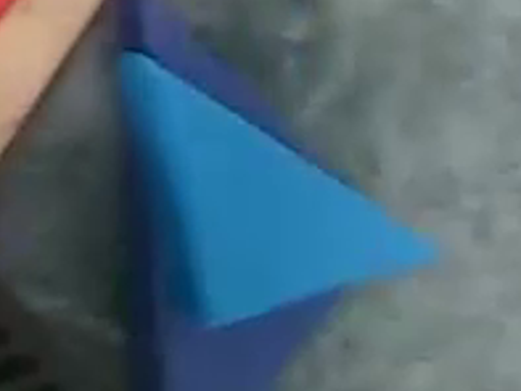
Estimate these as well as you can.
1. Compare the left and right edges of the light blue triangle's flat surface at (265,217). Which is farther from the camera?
right
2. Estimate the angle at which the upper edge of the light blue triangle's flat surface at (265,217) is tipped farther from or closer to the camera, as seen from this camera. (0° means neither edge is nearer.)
closer by 9 deg
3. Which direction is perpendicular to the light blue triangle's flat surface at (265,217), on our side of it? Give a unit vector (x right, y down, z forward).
x=0.52, y=0.12, z=-0.85
